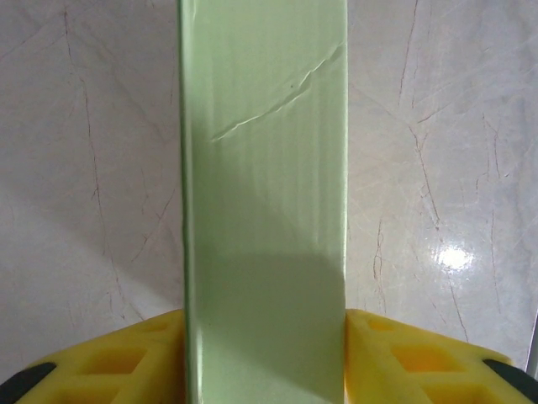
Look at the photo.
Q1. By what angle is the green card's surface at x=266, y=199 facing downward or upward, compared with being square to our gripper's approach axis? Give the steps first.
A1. Normal (right, down, forward): (0.14, 0.03, -0.99)
Fingers: (-0.02, -0.44, 0.90)
Result: 24 deg upward

